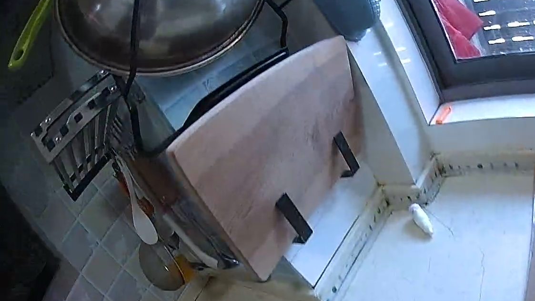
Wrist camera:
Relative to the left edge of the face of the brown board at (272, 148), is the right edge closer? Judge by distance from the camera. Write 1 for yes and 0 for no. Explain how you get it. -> Normal (right, down, forward): [0.71, 0.12, -0.70]
Result: 0
